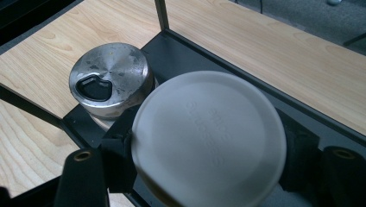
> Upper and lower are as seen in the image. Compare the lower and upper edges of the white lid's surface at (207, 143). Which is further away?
the upper edge
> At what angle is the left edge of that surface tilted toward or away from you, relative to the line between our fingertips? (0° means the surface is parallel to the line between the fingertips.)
3° away from me
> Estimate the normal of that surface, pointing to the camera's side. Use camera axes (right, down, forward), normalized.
(-0.05, -0.48, -0.88)
